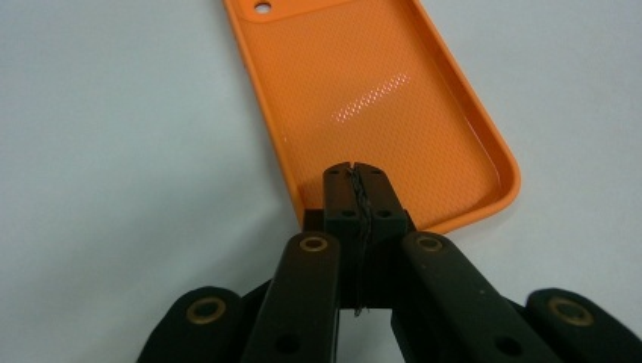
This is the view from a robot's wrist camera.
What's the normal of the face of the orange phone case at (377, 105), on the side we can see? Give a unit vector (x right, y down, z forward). [-0.02, -0.36, -0.93]
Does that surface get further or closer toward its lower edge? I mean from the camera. Closer
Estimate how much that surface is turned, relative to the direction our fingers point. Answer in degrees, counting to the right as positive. -1
